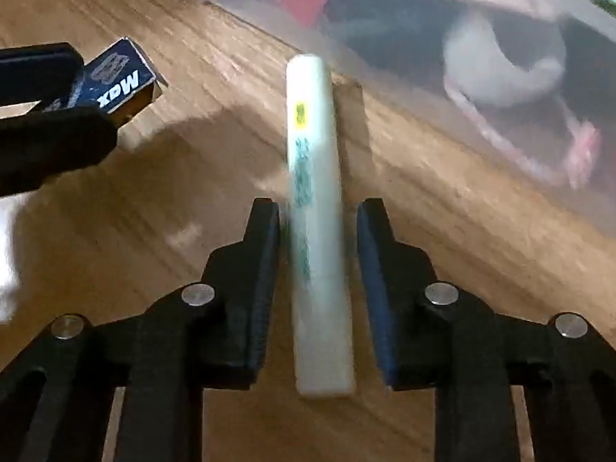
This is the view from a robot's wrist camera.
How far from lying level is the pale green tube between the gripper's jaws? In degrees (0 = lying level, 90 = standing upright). 1°
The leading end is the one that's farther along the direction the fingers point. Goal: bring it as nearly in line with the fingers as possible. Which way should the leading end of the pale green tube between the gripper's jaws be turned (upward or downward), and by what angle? turn it downward by 43°
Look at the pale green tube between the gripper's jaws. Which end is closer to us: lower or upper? the lower end
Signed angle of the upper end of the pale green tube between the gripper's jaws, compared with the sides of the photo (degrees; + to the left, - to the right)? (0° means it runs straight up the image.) 3
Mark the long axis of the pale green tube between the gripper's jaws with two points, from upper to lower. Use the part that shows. (311, 53) and (326, 397)
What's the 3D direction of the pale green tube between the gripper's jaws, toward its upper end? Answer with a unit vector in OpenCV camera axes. [-0.03, -0.96, 0.28]
